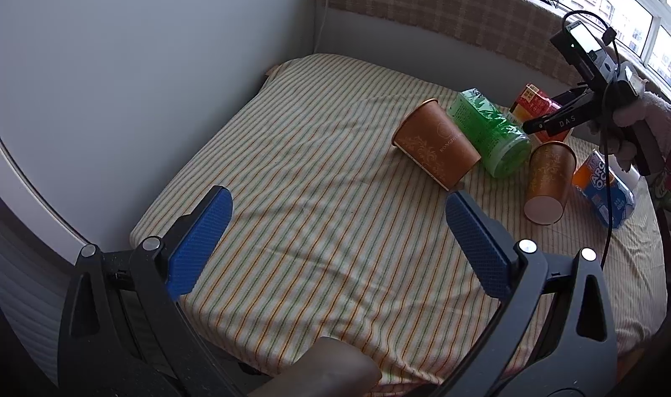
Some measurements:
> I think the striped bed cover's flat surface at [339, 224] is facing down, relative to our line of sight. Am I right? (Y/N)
N
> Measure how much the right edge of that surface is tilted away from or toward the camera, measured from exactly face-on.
away by 6 degrees
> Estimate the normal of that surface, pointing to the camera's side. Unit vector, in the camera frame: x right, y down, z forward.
[0.08, -0.54, -0.84]
